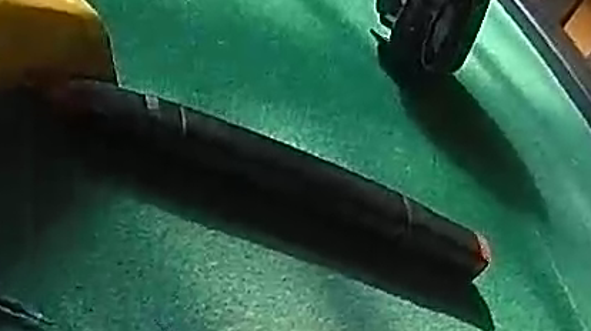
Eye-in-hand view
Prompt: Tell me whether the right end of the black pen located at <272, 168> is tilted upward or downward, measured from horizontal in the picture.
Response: downward

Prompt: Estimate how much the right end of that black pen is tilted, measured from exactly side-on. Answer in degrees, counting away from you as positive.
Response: 27

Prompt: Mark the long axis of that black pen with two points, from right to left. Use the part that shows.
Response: <485, 270> and <48, 86>

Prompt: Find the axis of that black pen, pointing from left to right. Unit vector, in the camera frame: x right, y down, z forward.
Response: x=0.83, y=0.33, z=0.45

